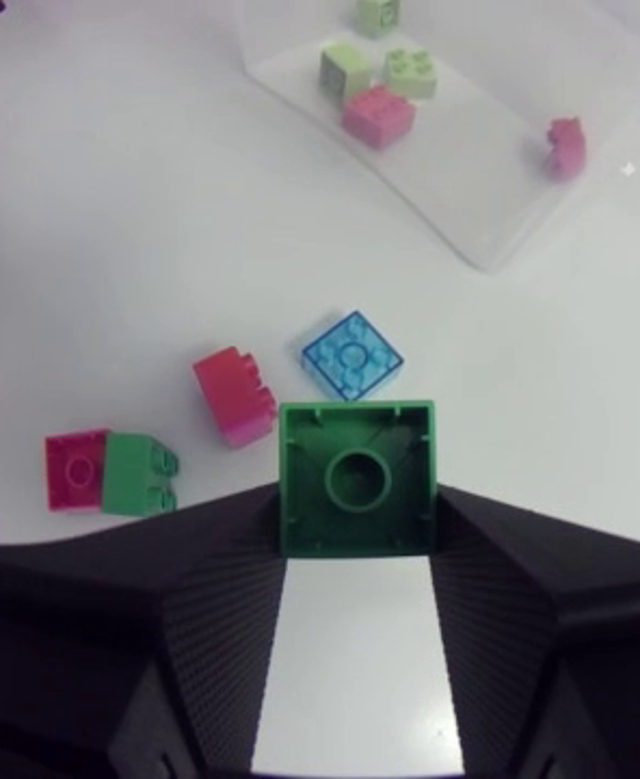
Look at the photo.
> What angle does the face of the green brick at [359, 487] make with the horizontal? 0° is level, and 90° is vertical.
6 degrees
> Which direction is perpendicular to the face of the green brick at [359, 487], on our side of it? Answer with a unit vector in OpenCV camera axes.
x=-0.05, y=-0.25, z=-0.97
